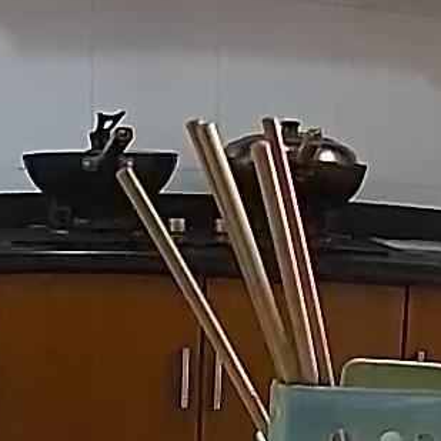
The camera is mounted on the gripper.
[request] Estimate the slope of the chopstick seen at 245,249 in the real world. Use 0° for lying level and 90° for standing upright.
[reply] 65 deg
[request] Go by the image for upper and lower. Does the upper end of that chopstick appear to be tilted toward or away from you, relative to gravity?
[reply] toward
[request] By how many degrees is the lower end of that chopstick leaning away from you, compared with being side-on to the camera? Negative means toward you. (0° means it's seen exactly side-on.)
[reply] 17
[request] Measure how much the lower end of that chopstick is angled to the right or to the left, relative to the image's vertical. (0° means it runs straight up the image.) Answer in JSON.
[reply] {"direction": "right", "degrees": 19}
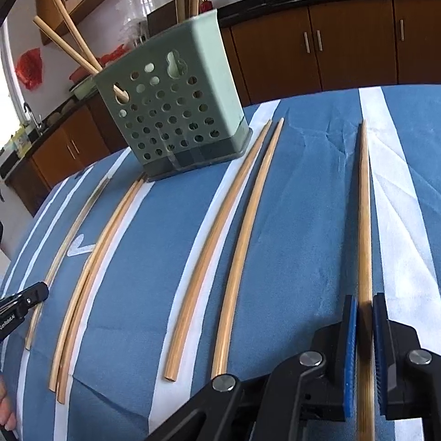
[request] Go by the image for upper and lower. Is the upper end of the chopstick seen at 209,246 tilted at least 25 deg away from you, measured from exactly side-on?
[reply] yes
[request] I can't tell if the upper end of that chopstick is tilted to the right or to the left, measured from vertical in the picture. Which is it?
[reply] right
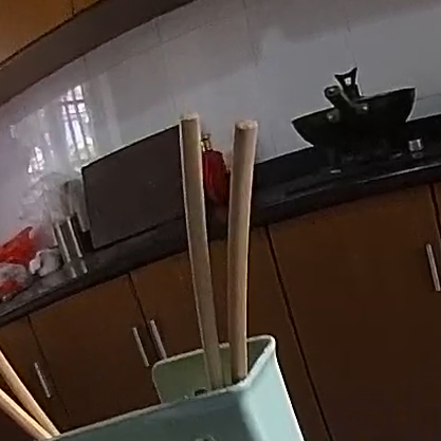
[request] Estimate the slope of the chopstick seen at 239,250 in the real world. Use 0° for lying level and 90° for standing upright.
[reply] 63 deg
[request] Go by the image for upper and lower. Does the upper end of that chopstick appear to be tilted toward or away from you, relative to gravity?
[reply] toward
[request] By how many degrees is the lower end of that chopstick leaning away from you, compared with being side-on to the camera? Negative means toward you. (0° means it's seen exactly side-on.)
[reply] 30
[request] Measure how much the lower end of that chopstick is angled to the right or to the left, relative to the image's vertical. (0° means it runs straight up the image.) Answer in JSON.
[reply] {"direction": "left", "degrees": 2}
